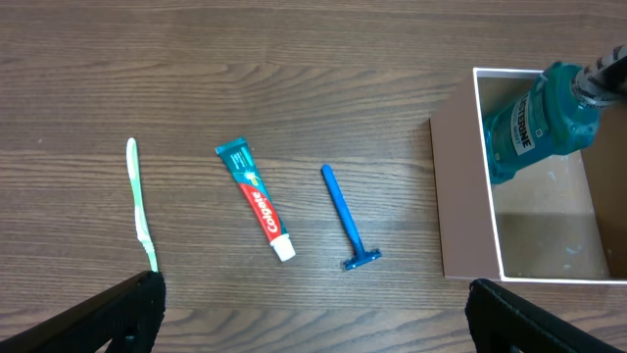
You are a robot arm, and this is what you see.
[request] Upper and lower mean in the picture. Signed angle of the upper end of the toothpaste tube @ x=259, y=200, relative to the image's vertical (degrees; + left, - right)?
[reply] 28
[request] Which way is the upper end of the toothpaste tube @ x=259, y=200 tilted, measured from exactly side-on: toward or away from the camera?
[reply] Away
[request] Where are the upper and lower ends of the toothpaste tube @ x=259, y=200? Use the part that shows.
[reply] x=228, y=142 and x=290, y=257
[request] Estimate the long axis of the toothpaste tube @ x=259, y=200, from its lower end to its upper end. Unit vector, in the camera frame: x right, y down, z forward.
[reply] x=-0.50, y=-0.81, z=0.31
